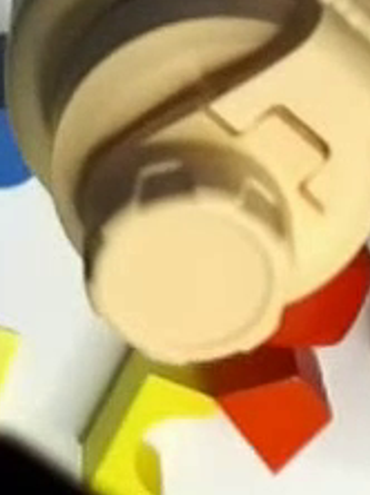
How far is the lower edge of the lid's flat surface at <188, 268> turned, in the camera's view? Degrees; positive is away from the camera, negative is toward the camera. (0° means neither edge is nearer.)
31
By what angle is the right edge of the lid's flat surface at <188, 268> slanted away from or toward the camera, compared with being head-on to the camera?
Away from the camera by 3°
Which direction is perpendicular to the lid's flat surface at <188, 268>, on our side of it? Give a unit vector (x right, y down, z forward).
[0.05, 0.50, -0.86]
